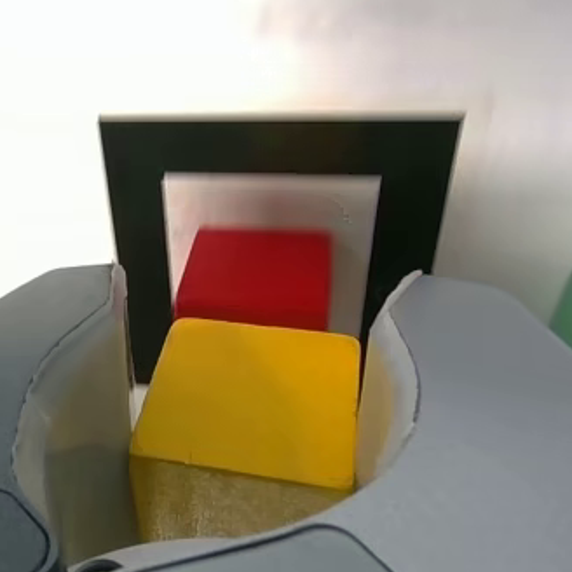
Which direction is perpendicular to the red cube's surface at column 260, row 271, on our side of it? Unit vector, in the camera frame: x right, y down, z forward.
(0.04, -0.82, -0.58)
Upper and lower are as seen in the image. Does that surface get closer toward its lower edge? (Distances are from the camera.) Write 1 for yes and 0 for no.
1
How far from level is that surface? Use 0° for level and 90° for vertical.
90°
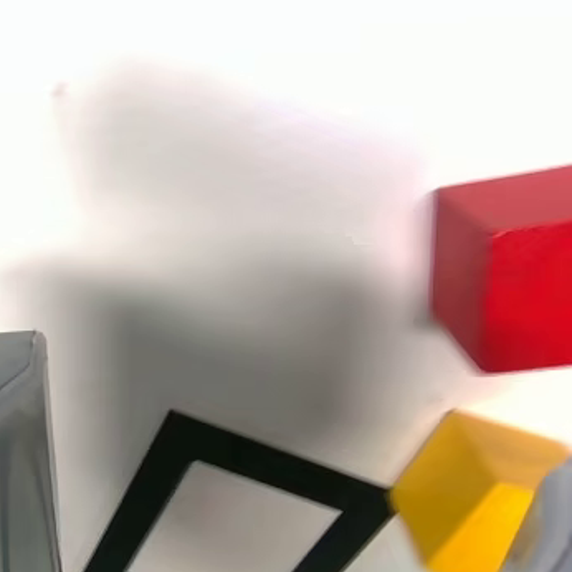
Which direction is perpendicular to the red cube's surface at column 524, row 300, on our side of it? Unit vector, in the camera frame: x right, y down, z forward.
(0.10, 0.38, -0.92)
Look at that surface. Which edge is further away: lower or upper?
lower
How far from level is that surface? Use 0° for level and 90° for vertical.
3°
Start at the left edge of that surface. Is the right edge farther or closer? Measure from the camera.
farther
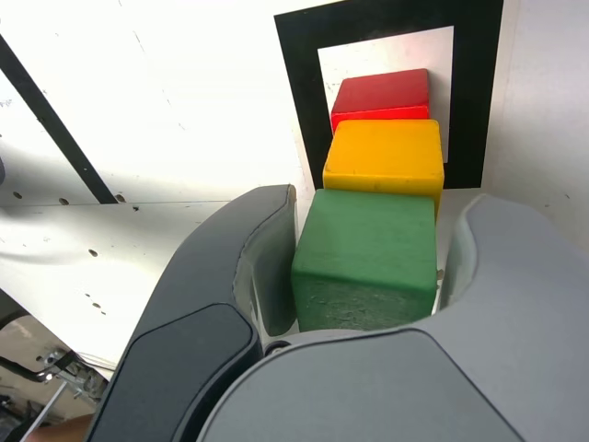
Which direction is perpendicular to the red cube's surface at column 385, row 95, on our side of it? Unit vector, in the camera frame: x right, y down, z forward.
(-0.22, -0.74, -0.63)
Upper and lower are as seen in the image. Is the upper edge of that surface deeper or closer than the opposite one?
deeper
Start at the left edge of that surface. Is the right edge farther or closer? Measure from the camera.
closer
